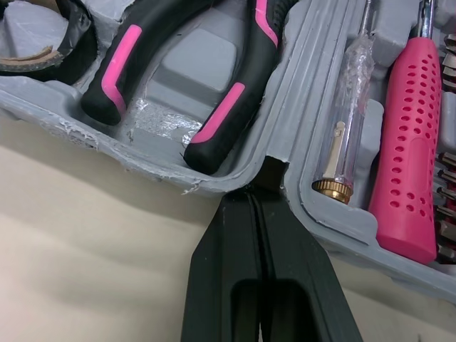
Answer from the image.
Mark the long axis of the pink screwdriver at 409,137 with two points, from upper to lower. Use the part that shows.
423,0 and 396,257
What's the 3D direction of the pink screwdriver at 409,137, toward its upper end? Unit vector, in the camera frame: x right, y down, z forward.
x=0.32, y=-0.88, z=0.36
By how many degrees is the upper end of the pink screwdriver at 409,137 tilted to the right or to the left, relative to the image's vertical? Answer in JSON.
{"direction": "right", "degrees": 6}
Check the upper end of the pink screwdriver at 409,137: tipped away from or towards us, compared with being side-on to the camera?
away
